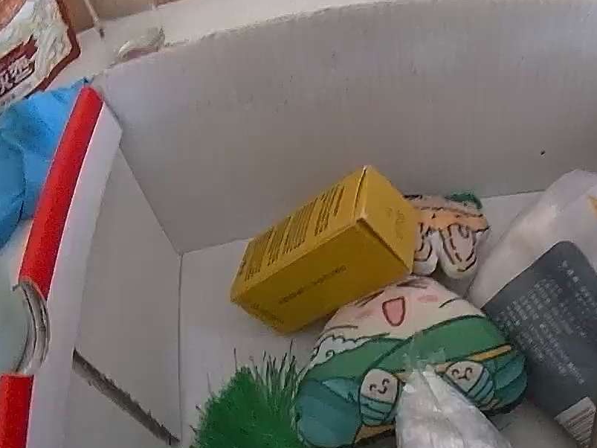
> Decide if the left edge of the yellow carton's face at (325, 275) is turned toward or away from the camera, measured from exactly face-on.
away from the camera
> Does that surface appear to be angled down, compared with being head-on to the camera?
yes
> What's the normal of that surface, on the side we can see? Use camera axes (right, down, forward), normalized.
(-0.23, 0.65, -0.72)
